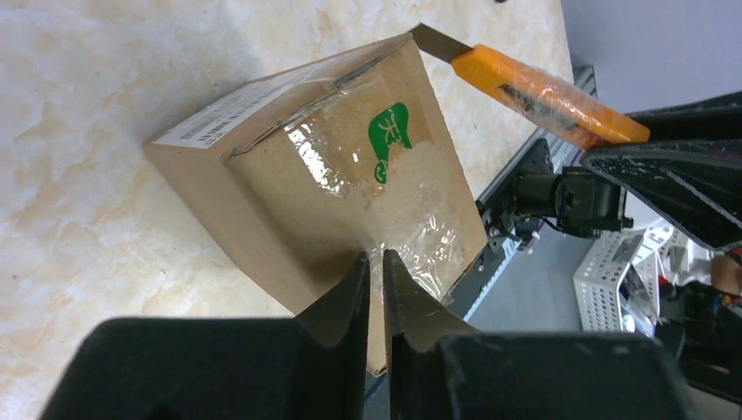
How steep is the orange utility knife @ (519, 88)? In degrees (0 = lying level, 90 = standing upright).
42 deg.
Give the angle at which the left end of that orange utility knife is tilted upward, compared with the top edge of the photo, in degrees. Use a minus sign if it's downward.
29
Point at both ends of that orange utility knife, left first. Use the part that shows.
(411, 29) and (637, 153)
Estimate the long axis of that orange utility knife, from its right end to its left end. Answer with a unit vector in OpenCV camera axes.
x=-0.86, y=-0.50, z=0.08
